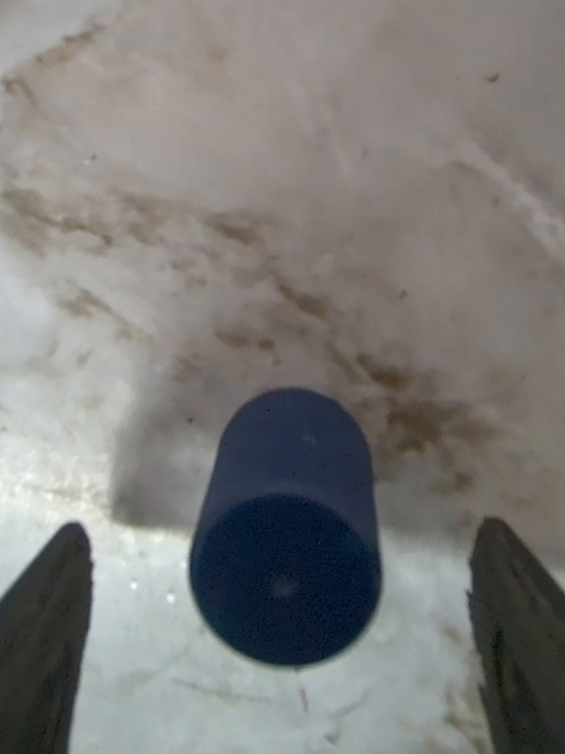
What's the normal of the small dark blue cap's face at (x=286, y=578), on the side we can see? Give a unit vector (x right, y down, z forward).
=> [-0.08, 0.40, -0.91]
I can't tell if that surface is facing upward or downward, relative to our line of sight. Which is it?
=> downward
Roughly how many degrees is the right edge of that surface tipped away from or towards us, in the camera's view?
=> 6 degrees towards us
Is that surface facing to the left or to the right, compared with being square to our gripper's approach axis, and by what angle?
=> 5 degrees to the left
